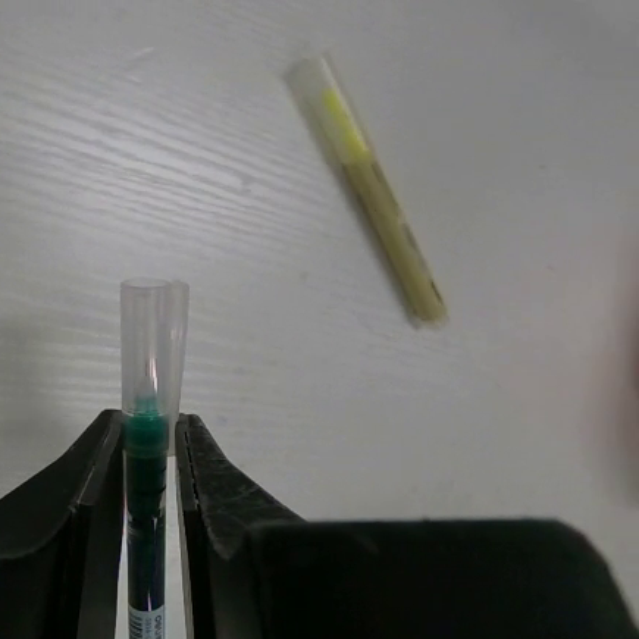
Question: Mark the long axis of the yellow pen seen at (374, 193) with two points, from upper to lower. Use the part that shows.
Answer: (308, 57) and (436, 323)

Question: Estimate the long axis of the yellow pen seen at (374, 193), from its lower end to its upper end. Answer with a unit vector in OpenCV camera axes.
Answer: x=-0.44, y=-0.80, z=-0.40

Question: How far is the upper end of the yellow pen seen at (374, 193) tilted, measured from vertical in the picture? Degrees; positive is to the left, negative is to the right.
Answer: 26

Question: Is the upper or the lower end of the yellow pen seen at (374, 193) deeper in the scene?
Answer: Lower.

